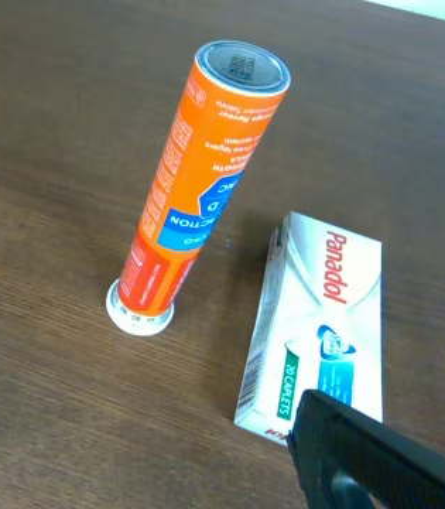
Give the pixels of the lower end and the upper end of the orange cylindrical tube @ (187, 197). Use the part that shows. (126, 331) and (255, 47)
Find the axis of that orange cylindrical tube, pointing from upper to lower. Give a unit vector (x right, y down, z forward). x=-0.35, y=0.58, z=0.73
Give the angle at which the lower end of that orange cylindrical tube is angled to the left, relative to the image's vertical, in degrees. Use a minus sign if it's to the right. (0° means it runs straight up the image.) 24
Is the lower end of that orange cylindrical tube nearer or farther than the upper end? farther
